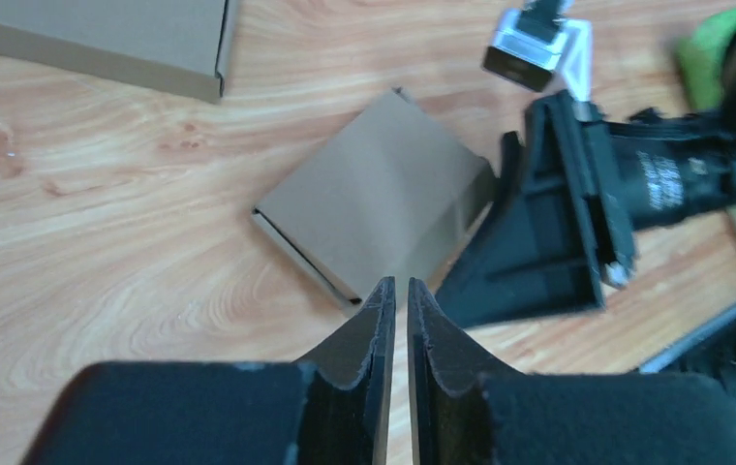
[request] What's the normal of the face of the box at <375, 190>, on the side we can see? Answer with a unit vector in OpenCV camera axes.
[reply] (0.11, -0.37, -0.92)
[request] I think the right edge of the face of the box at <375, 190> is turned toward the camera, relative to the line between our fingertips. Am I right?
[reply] no
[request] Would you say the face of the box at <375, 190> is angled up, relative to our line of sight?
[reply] yes
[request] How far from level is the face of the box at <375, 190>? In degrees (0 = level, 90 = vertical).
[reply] 17°
